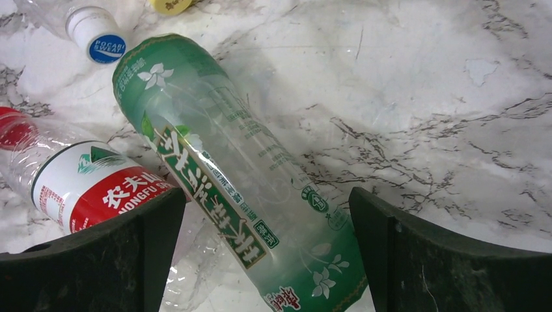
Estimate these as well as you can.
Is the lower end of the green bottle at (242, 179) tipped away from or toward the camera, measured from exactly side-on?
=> Toward
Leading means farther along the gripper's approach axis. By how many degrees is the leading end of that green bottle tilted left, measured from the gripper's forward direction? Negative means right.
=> 41
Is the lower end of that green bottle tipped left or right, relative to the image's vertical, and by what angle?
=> Right by 38 degrees
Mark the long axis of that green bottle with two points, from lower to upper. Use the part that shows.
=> (345, 310) and (138, 45)
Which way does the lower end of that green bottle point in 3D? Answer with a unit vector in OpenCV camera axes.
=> [0.63, 0.76, -0.19]
